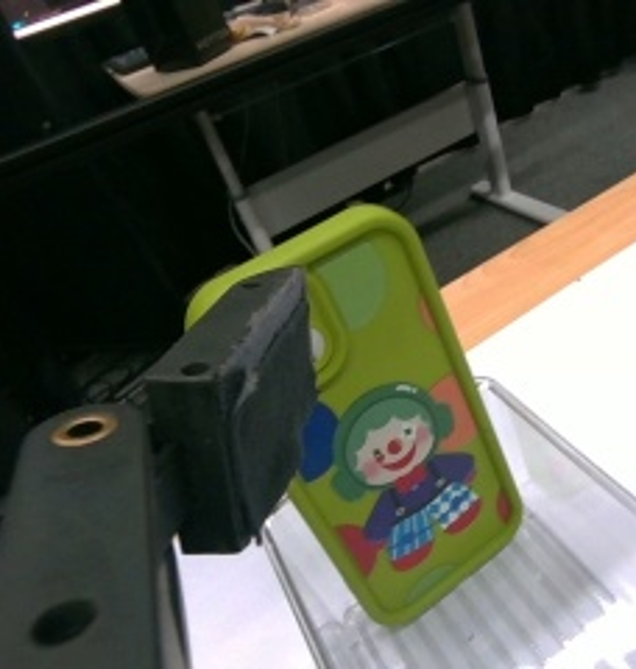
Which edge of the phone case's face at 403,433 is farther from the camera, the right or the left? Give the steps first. Normal (right, down, forward): (0.30, 0.28, -0.91)
Result: right
